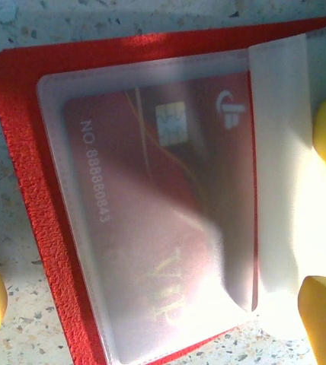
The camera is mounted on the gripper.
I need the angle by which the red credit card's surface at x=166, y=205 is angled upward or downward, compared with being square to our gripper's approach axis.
upward by 8 degrees
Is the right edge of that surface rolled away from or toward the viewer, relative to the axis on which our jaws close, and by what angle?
away from the viewer by 21 degrees
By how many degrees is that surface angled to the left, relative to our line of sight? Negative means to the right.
-25
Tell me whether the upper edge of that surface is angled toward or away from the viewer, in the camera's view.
toward the viewer
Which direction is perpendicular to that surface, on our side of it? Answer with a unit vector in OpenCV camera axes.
(0.38, 0.30, -0.88)
